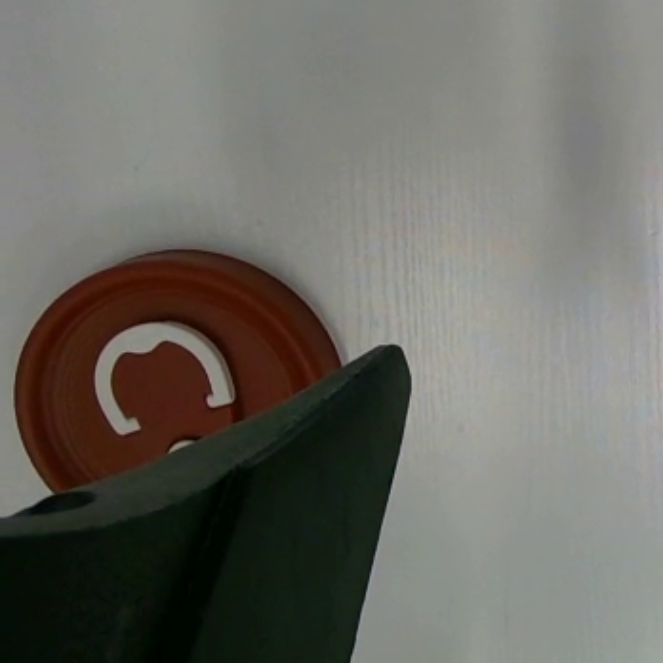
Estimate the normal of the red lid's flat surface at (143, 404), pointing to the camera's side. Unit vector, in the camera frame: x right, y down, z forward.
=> [-0.33, 0.20, -0.92]
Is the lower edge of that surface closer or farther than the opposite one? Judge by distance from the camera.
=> farther
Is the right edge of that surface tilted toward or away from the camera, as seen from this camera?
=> toward
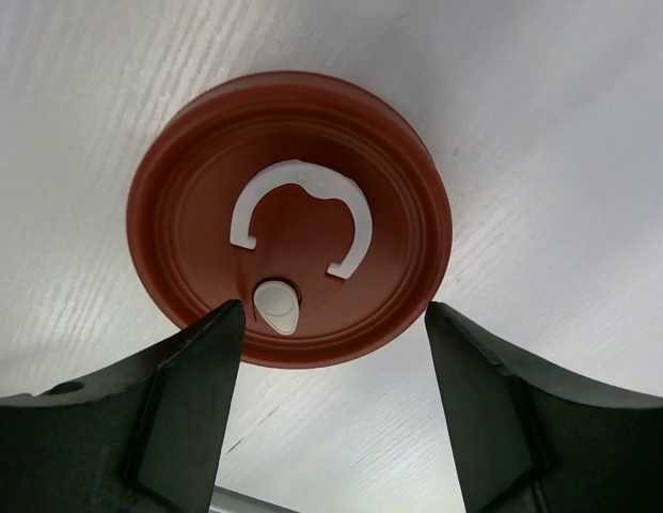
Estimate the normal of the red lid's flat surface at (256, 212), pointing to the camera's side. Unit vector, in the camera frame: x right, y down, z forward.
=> [0.05, 0.51, -0.86]
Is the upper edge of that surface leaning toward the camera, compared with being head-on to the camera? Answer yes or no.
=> yes
